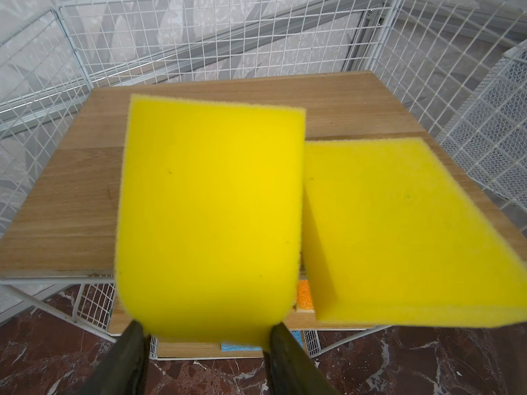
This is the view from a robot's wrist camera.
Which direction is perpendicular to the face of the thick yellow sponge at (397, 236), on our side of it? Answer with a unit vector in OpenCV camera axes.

x=0.13, y=-0.60, z=-0.79

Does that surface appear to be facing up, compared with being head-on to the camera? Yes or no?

yes

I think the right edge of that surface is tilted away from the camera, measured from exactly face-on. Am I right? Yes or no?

yes

